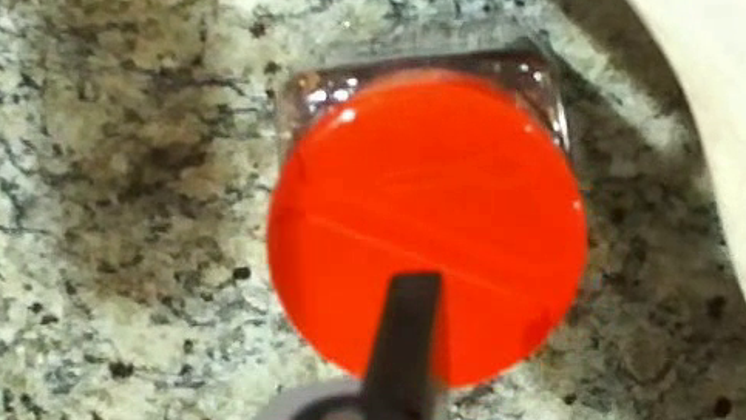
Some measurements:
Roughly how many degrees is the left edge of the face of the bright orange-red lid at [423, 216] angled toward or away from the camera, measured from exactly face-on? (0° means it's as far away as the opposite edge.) Away from the camera by 2°.
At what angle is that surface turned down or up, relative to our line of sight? Down by 14°.
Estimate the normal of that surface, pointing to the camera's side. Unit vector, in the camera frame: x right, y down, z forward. [-0.07, 0.24, -0.97]
